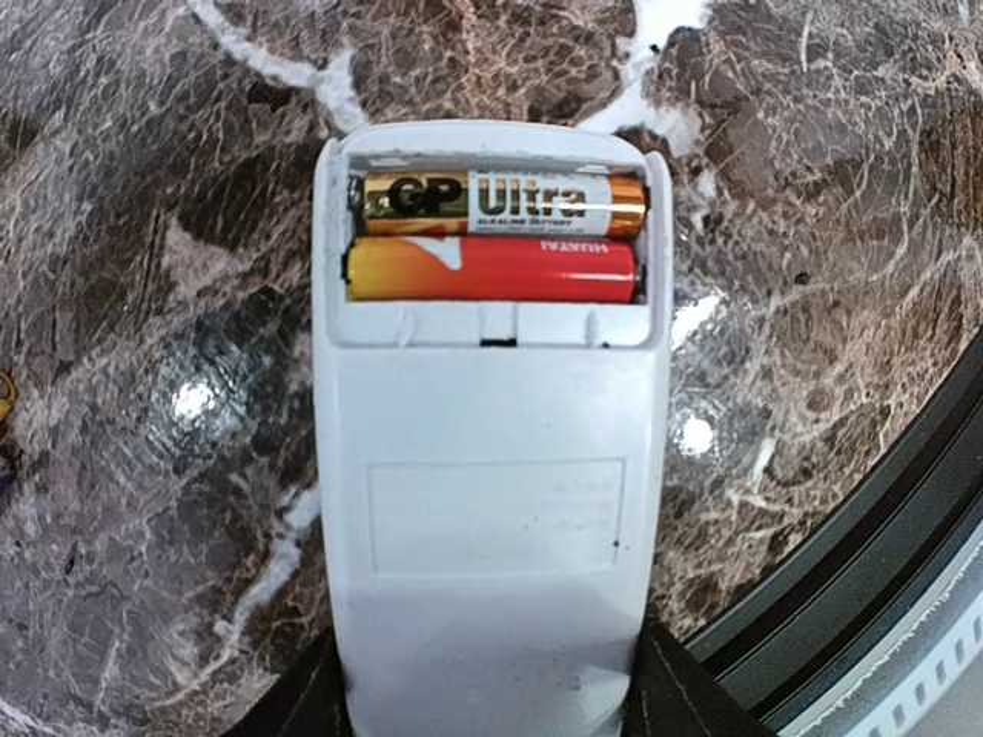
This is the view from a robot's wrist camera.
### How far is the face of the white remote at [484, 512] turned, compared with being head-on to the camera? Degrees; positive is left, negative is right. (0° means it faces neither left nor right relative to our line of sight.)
-5

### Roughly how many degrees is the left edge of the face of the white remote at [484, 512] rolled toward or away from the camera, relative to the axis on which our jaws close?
5 degrees toward

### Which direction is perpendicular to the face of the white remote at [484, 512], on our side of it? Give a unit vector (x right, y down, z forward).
(0.10, 0.06, -0.99)

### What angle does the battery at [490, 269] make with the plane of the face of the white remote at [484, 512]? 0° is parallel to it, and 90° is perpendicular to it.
1 degree

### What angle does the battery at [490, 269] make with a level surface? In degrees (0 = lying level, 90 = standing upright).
1 degree

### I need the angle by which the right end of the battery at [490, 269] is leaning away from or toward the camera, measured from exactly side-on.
5 degrees away

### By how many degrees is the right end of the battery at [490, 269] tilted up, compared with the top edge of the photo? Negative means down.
-2

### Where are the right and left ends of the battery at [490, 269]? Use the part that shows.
[636, 276] and [344, 268]

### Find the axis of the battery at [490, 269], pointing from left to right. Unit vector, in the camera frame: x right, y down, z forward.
(1.00, 0.01, 0.09)

